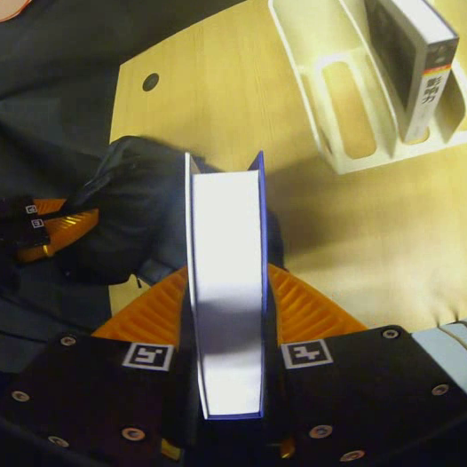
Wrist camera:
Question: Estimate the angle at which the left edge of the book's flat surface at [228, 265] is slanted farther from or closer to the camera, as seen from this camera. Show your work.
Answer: Normal (right, down, forward): [-0.01, 0.02, -1.00]
Result: 2 degrees farther

